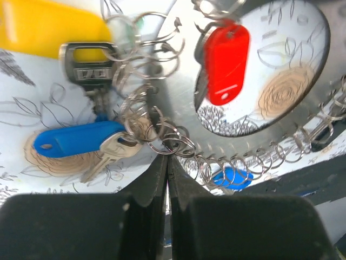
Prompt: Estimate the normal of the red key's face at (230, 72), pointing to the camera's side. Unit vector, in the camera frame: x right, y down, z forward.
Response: x=0.31, y=0.68, z=-0.67

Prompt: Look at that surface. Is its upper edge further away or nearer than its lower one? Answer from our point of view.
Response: nearer

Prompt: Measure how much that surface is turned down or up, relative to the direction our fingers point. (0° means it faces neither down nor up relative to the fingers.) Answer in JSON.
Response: {"direction": "up", "degrees": 5}

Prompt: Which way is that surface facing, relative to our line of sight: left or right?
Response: right

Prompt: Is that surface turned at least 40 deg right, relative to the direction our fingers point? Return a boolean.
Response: false

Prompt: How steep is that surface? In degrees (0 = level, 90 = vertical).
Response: 5 deg

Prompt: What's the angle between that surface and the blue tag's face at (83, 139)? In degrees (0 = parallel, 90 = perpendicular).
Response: 8 deg

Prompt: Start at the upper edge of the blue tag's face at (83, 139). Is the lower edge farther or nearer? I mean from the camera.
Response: farther

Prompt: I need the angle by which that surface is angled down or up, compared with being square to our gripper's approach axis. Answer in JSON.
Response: {"direction": "up", "degrees": 13}

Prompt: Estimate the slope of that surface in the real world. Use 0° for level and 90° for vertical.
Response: 5 deg

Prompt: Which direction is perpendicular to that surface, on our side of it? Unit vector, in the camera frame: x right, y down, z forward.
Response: x=0.33, y=0.56, z=-0.76

